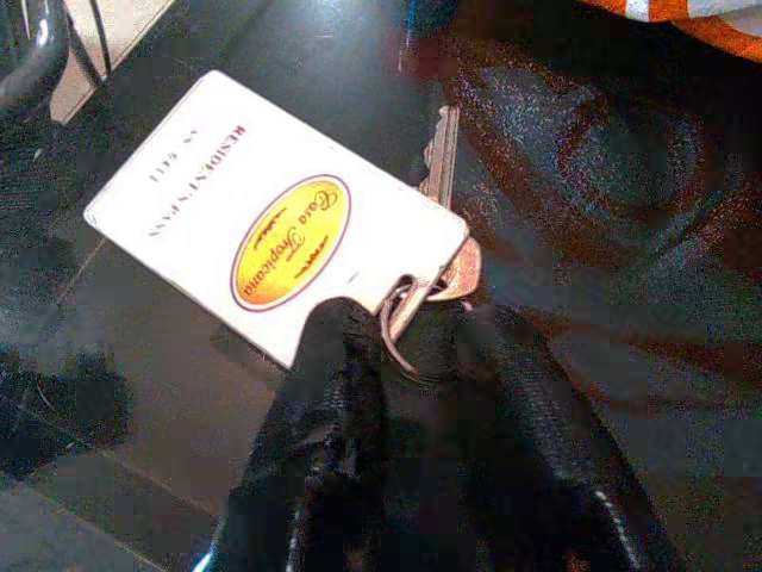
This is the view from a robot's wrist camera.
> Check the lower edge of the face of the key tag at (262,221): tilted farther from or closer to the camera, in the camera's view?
Closer
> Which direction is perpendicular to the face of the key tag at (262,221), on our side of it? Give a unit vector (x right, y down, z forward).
x=-0.06, y=-0.36, z=-0.93
